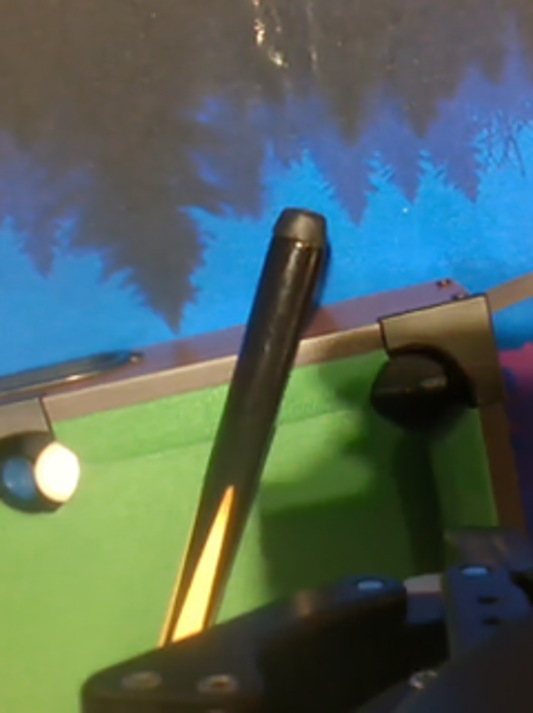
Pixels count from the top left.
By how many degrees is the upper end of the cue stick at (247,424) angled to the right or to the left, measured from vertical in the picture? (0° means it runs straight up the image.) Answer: to the right by 16°
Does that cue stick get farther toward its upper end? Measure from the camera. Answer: no
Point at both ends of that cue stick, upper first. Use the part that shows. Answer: (307,211) and (184,650)
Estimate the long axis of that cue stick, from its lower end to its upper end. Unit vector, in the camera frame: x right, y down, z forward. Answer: (0.26, -0.94, -0.21)
